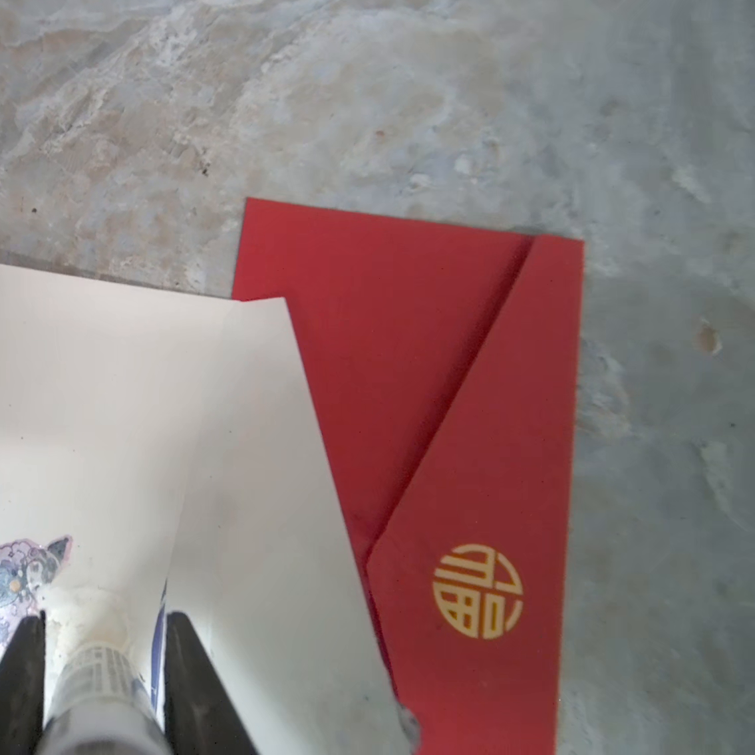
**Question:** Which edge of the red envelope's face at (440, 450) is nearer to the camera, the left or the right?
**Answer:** the left edge

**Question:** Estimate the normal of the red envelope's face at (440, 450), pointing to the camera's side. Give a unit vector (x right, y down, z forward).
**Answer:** (0.48, -0.18, -0.86)

